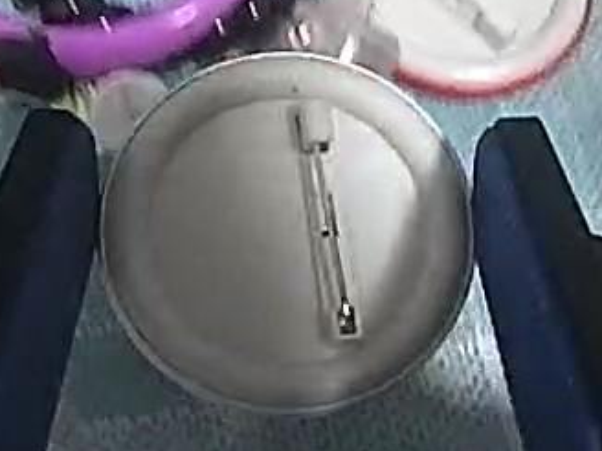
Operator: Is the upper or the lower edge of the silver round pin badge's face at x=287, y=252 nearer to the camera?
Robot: Lower
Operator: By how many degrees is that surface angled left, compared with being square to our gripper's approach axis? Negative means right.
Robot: 6
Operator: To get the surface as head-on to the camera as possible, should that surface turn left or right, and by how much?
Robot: Turn it 3° right
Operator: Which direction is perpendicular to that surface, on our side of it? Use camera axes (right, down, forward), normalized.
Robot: (-0.04, -0.19, -0.98)
